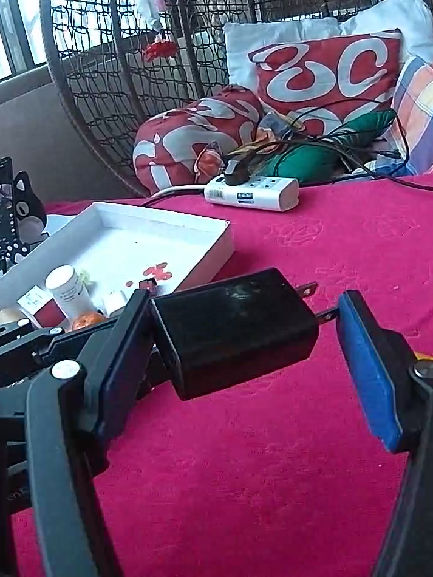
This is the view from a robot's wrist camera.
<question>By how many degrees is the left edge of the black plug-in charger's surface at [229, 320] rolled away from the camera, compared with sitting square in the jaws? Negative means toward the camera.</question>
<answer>-5</answer>
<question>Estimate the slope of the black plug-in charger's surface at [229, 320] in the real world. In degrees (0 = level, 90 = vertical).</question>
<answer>21 deg</answer>
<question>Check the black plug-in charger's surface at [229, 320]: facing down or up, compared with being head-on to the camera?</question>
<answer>Up</answer>
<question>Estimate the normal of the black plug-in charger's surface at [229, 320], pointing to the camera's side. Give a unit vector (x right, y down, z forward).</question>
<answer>(0.04, -0.67, -0.74)</answer>
